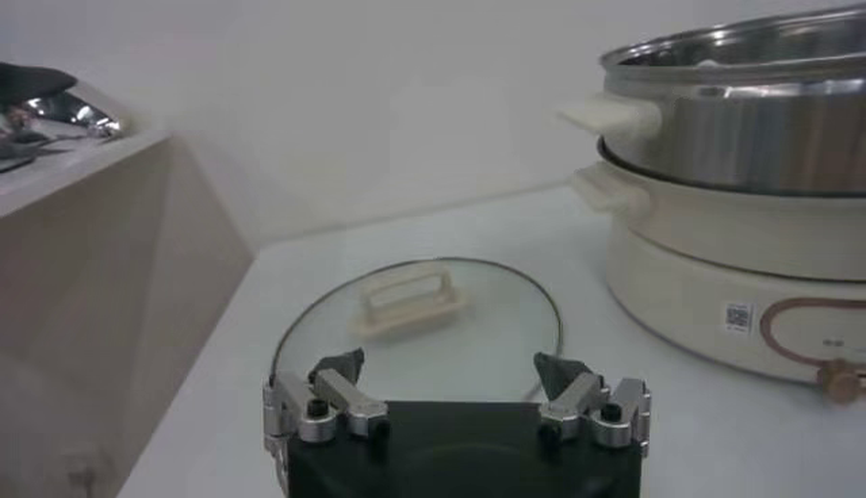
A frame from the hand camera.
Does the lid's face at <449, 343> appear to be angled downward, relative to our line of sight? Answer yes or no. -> No
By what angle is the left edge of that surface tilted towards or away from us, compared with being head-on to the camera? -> 12° away from us
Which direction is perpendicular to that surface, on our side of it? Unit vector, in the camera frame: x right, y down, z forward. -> (-0.15, -0.86, -0.48)
